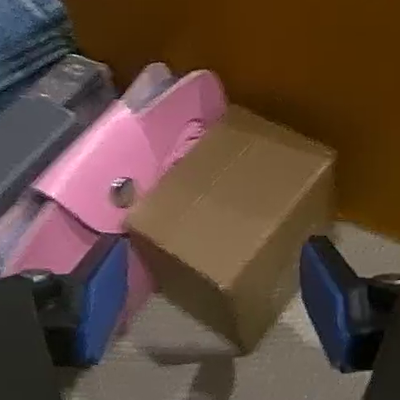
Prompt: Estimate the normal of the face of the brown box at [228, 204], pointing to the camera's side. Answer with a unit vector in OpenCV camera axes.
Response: (-0.19, -0.54, -0.82)

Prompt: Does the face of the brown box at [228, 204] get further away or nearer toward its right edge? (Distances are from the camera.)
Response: Nearer

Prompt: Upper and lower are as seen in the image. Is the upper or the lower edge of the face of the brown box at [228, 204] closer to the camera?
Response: The lower edge

